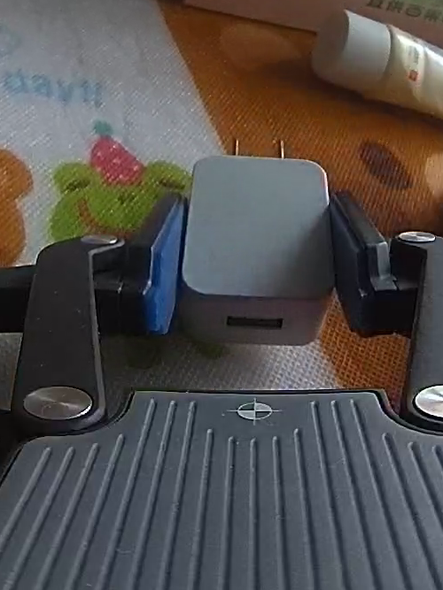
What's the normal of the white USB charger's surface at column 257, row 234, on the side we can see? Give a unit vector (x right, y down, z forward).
(0.03, -0.53, -0.85)
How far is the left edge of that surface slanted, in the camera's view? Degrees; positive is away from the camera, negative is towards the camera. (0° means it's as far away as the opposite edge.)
-5
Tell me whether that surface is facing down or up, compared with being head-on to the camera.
Up.
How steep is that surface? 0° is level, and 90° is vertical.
18°.
